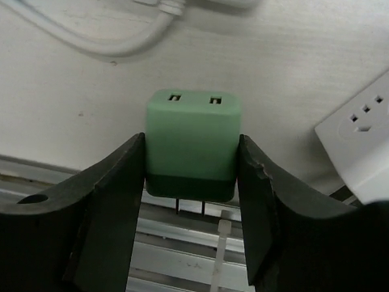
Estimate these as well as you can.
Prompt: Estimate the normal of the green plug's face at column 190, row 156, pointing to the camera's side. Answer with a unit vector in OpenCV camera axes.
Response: [-0.11, 0.39, -0.91]

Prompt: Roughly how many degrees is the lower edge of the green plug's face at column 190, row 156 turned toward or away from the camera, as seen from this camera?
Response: 25° away from the camera.

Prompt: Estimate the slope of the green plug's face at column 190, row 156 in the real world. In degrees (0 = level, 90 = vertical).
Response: 4°.

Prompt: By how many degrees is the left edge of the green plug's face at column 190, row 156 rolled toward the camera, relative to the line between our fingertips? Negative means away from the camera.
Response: -4

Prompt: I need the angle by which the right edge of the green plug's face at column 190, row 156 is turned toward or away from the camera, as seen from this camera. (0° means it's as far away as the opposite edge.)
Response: 8° toward the camera.

